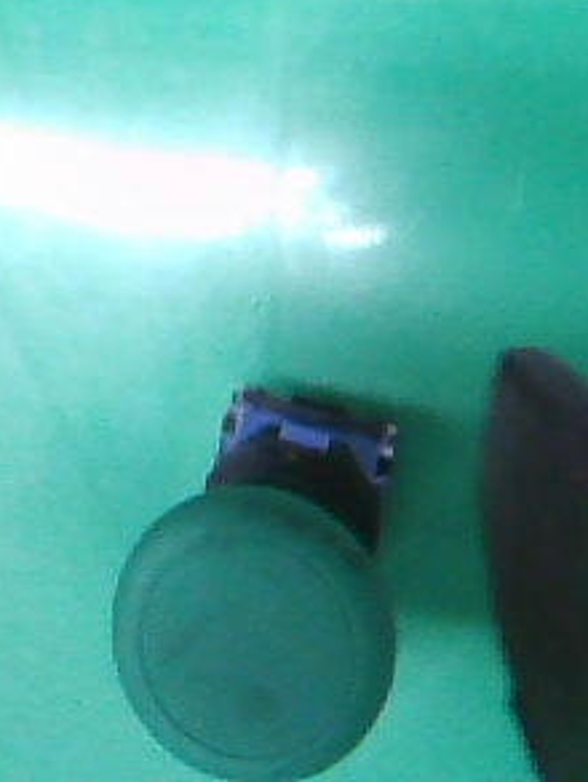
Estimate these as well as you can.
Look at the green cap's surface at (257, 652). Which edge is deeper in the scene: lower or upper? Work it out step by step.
Normal (right, down, forward): (-0.12, 0.16, -0.98)
Result: lower
